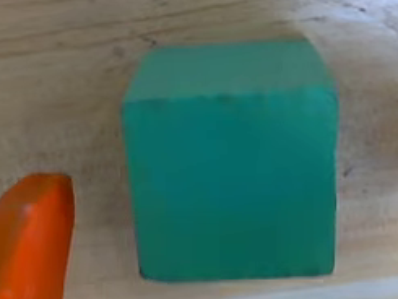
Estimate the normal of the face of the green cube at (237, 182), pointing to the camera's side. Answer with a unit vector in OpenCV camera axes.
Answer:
(-0.04, 0.37, -0.93)
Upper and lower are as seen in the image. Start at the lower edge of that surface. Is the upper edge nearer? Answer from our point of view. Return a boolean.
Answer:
True
